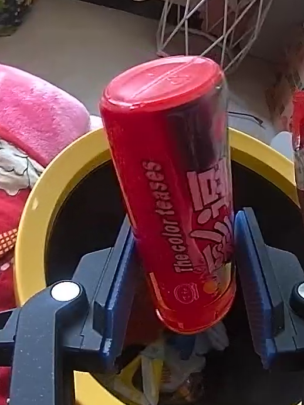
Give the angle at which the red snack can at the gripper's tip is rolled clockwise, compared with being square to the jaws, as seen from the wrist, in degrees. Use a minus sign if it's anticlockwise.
-7
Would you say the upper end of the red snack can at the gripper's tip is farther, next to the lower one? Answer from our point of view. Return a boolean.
false
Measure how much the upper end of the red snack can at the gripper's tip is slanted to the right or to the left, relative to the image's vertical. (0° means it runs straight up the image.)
8° left
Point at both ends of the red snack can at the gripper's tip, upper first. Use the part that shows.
(x=161, y=57) and (x=198, y=334)
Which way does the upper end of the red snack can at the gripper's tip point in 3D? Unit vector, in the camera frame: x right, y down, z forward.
[-0.15, -0.81, -0.57]
